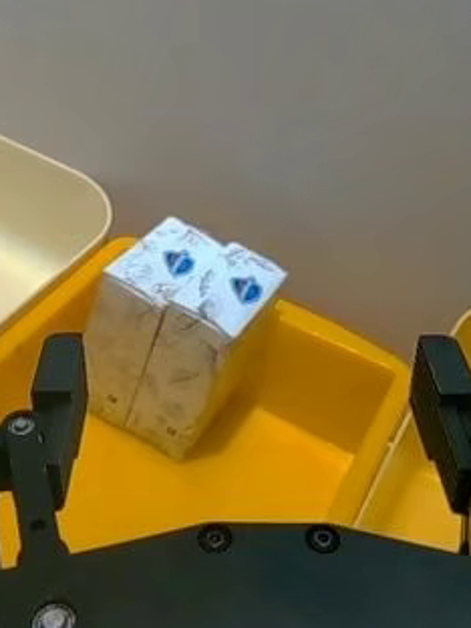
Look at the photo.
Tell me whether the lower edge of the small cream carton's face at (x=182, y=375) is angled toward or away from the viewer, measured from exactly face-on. Away.
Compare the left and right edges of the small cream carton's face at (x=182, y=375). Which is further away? The left edge.
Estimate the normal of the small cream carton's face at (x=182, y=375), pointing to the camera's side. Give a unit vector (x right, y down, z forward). [-0.43, 0.54, -0.73]
